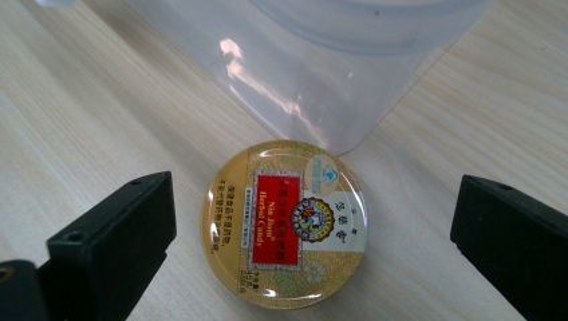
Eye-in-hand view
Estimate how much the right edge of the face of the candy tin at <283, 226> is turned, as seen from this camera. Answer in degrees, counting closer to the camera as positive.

-1

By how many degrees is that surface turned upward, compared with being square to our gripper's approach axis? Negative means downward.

36

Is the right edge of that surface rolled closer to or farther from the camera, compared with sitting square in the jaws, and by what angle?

0 deg

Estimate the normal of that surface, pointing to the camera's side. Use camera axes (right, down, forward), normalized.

(0.02, -0.31, -0.95)

